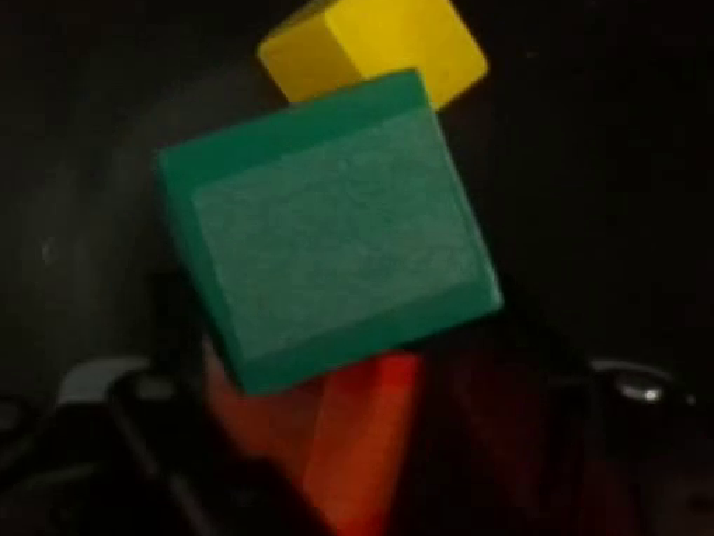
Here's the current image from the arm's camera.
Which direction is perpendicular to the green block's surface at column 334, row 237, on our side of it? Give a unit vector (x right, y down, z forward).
(0.21, -0.03, -0.98)
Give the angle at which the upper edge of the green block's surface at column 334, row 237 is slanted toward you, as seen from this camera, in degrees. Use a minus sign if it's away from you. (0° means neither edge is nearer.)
-3
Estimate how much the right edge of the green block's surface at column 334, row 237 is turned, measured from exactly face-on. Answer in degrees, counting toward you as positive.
-11
